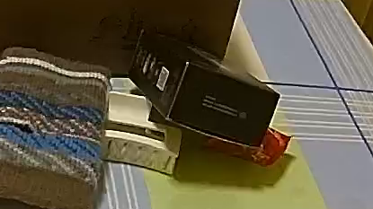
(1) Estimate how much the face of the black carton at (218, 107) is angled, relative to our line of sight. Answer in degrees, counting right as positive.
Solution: 21
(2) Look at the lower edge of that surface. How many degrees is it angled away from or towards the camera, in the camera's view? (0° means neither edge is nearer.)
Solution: 18 deg away.
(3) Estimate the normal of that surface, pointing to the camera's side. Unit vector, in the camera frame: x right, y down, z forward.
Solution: x=0.30, y=0.28, z=-0.91
